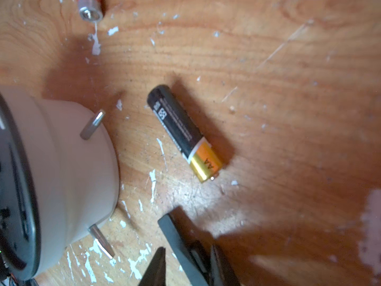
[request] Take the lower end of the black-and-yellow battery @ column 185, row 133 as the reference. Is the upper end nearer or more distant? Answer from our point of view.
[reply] more distant
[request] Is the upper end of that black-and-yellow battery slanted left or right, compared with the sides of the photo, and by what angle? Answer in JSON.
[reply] {"direction": "left", "degrees": 33}
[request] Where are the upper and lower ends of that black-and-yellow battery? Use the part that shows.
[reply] column 155, row 87 and column 214, row 177
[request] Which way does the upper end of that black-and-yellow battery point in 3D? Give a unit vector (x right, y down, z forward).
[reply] [-0.56, -0.79, 0.24]
